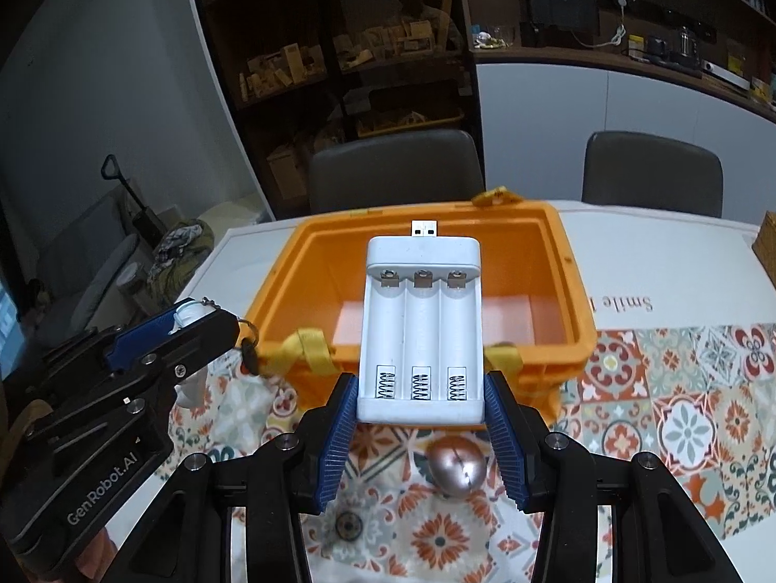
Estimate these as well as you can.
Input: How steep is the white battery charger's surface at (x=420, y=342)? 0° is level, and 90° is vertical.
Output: 21 deg
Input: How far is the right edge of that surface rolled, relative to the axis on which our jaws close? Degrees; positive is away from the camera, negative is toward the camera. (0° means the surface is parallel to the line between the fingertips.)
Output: -2
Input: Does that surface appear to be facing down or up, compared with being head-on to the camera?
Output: up
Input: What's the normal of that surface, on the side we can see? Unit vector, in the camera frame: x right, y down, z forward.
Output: (-0.12, -0.39, -0.91)
